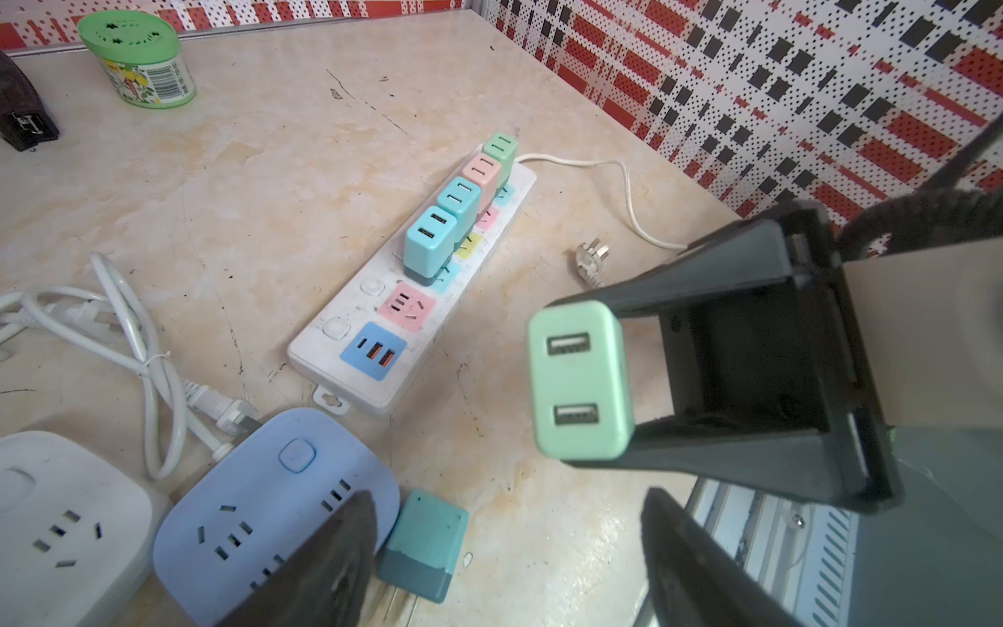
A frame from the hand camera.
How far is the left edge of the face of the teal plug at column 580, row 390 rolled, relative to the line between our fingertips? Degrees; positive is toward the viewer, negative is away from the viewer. -24
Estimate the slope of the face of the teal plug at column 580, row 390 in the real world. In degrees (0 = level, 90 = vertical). 45 deg
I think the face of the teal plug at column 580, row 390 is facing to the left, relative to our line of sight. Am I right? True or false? true
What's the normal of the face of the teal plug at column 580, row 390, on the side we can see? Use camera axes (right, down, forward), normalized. x=-0.42, y=-0.14, z=-0.90
